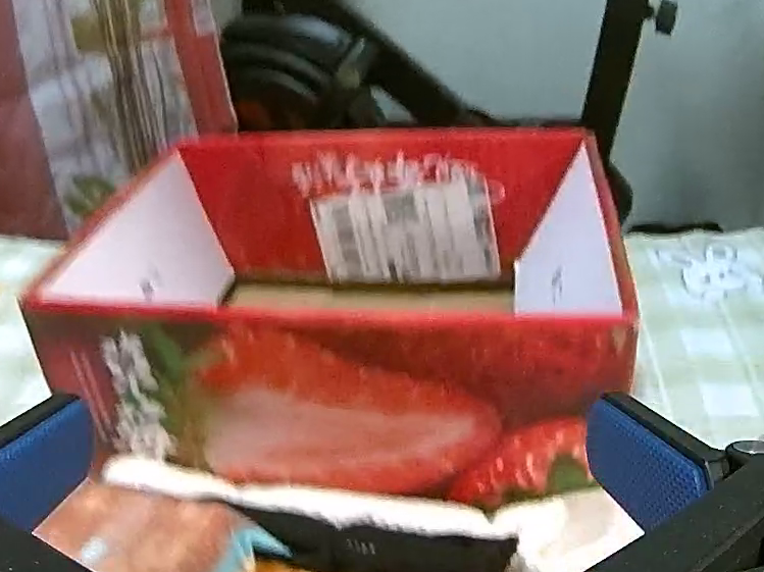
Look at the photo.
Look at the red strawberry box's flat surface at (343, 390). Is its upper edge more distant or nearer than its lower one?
nearer
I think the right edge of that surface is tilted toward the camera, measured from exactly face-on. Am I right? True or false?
true
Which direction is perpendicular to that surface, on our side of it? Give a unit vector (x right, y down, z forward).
(-0.16, 0.52, -0.84)
